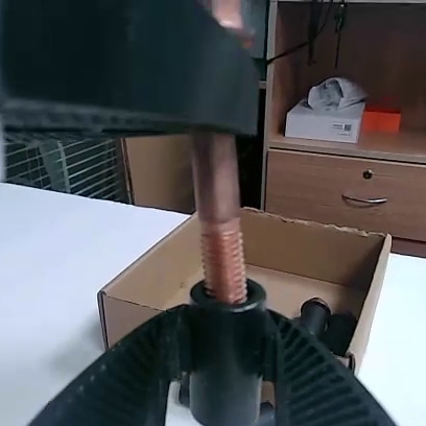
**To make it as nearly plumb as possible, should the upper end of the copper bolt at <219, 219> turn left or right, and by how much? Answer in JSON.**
{"turn": "right", "degrees": 7}

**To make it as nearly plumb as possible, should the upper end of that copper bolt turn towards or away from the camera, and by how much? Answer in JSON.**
{"turn": "towards", "degrees": 12}

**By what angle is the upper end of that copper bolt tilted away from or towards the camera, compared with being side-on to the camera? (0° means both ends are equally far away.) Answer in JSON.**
{"direction": "towards", "degrees": 12}

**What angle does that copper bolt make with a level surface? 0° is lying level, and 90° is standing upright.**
76 degrees

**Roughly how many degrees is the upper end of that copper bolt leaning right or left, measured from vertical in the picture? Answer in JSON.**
{"direction": "left", "degrees": 6}

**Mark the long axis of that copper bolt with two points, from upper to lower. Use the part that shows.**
<210, 131> and <228, 304>

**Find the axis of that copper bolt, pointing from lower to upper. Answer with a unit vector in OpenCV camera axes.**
(-0.10, -0.98, -0.18)

